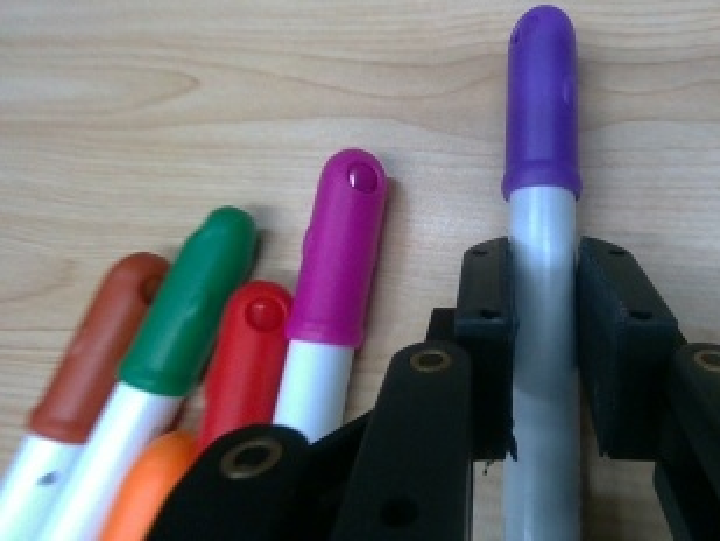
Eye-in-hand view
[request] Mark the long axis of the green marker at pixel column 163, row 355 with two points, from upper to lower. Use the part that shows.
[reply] column 239, row 210 and column 65, row 540
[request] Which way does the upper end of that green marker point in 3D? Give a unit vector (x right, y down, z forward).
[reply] (0.41, -0.91, 0.05)
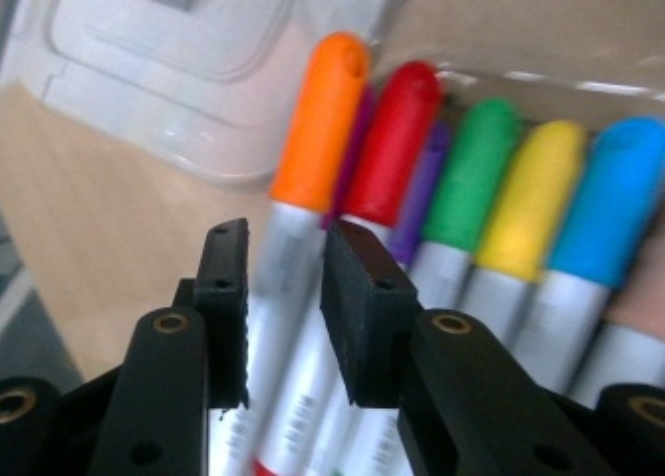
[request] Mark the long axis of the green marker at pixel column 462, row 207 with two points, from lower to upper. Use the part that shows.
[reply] column 424, row 306 and column 502, row 99
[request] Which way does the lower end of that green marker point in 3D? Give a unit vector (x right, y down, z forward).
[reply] (-0.34, 0.94, -0.03)
